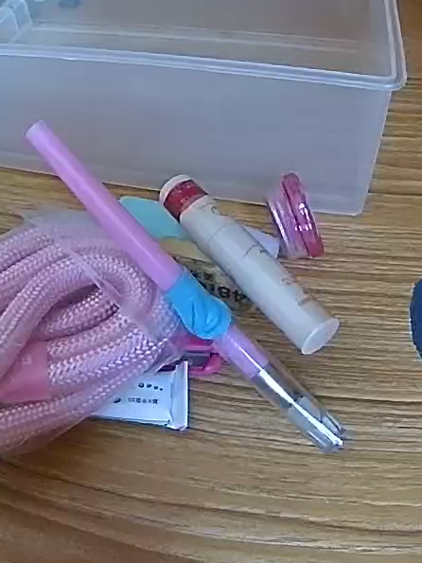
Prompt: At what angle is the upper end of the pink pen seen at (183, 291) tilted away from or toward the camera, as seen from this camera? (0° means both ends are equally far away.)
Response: 7° away from the camera.

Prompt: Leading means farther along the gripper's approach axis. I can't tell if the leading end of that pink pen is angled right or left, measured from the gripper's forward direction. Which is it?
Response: Left.

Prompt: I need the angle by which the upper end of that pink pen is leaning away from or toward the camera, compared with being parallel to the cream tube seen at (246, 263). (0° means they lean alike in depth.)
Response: 22° toward the camera.

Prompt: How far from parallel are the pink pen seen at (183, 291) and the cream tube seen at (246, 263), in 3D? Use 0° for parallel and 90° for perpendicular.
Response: 22°.

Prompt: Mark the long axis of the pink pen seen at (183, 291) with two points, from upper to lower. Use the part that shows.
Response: (31, 127) and (342, 446)

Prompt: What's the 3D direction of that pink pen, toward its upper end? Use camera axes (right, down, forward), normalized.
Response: [-0.70, -0.71, 0.08]

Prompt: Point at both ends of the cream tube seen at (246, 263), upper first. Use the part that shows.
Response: (167, 181) and (325, 344)

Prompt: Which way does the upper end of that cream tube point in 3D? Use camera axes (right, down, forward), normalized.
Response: [-0.59, -0.67, 0.45]

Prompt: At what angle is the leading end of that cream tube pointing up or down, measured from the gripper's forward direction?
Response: 22° up.

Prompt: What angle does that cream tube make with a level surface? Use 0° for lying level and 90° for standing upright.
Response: 4°.

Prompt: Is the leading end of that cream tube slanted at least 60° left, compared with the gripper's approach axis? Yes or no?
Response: No.

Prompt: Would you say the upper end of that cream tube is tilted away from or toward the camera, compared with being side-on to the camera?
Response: Away from the camera.

